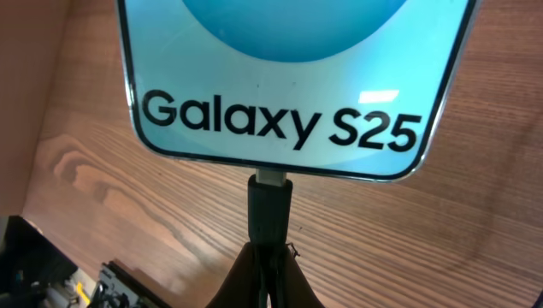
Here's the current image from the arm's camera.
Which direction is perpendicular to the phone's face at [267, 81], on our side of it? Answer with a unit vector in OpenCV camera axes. x=-0.07, y=0.35, z=-0.93
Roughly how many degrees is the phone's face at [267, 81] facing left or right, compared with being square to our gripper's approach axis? Left by 4°.
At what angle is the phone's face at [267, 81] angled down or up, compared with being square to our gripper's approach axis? Up by 4°.
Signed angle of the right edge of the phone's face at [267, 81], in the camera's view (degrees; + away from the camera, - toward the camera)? -5
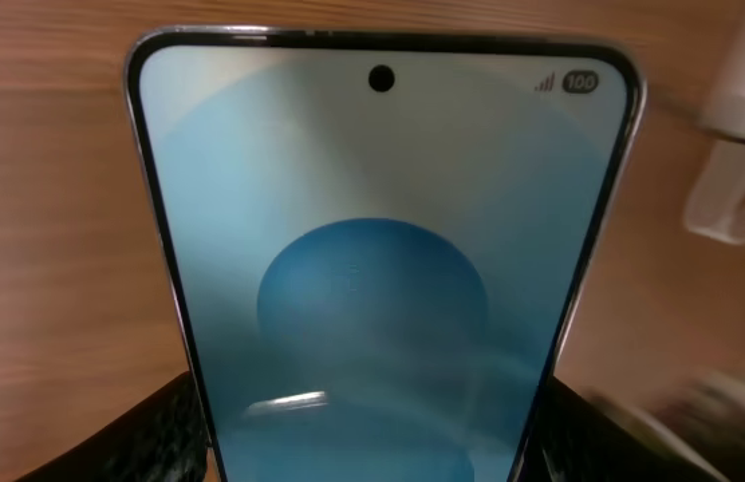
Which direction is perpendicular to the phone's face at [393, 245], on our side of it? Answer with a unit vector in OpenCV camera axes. x=0.01, y=0.45, z=-0.89
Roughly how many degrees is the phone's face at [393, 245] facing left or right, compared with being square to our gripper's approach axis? 0°.
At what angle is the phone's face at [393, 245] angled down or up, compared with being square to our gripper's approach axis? Down by 1°.
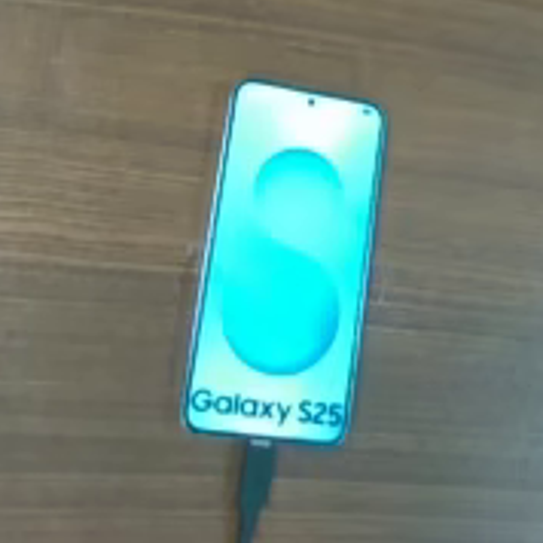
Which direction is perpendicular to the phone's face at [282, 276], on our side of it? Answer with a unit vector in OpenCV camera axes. x=0.24, y=0.01, z=-0.97
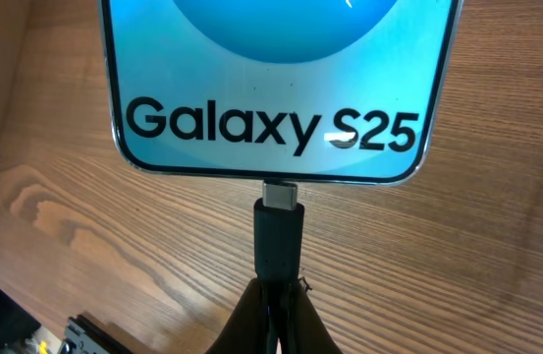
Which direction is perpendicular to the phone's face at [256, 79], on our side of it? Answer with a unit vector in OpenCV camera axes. x=0.00, y=0.30, z=-0.95
